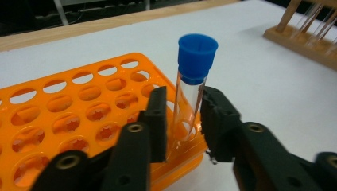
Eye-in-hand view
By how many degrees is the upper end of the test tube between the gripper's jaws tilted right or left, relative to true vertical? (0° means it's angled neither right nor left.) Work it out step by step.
Ends: upper [199, 34]; lower [179, 141]
Axis, lower to upper (right, down, forward): x=0.05, y=-0.72, z=-0.70
Up: x=0.06, y=-0.69, z=-0.72
Result: 1° left
